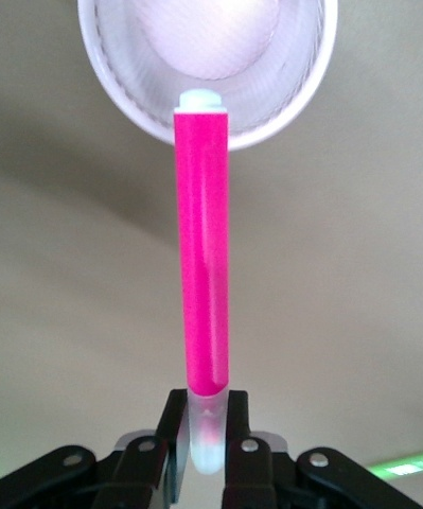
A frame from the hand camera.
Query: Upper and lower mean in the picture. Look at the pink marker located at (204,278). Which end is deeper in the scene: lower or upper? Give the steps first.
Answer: Ends: lower (210,472); upper (199,90)
Axis, upper to lower (right, down, forward): [0.02, 0.93, 0.36]
Result: lower
